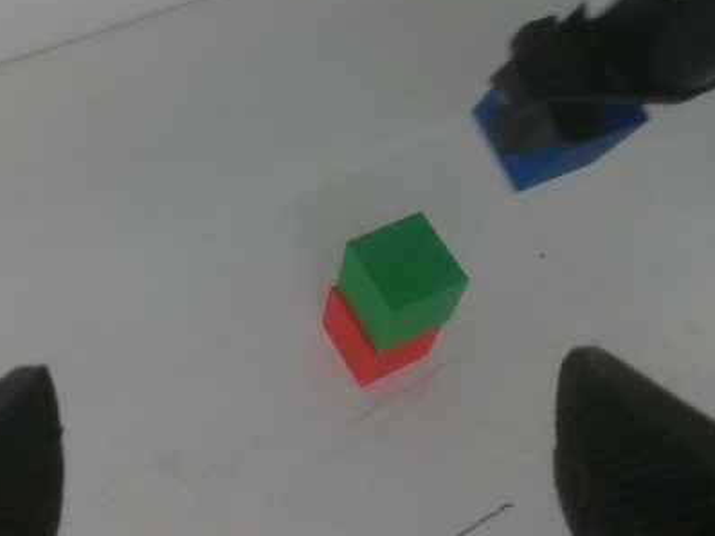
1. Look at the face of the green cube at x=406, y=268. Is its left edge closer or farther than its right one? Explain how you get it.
Normal (right, down, forward): (0.12, -0.38, -0.92)
Result: closer
